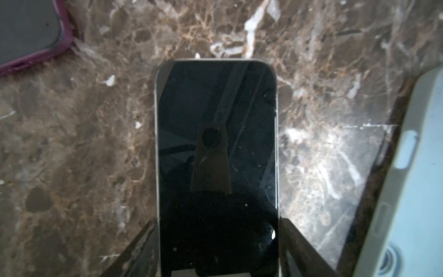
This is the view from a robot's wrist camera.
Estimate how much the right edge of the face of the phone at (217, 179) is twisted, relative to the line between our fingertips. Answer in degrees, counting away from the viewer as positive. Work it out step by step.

Normal (right, down, forward): (0.05, -0.01, -1.00)
Line between the fingertips: (1.00, 0.00, 0.03)
Result: 1

